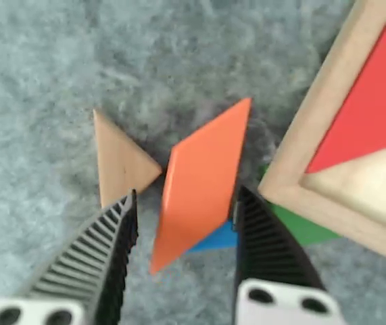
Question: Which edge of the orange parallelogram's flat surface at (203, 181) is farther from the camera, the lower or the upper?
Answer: Lower.

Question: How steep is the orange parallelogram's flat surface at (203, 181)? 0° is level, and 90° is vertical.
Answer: 1°.

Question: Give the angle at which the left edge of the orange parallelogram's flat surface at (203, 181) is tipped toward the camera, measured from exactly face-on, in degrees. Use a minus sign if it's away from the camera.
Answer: 7

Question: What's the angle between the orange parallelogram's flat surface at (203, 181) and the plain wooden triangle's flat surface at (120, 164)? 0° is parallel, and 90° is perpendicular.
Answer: 3°.

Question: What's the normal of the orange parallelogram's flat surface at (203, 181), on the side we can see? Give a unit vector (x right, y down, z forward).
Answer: [0.09, 0.19, -0.98]

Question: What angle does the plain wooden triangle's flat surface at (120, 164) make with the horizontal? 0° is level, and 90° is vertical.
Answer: 3°.

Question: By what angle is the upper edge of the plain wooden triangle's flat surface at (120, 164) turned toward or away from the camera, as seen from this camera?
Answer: Toward by 14°.

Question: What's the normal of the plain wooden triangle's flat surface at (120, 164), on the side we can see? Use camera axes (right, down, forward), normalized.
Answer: [0.05, 0.23, -0.97]

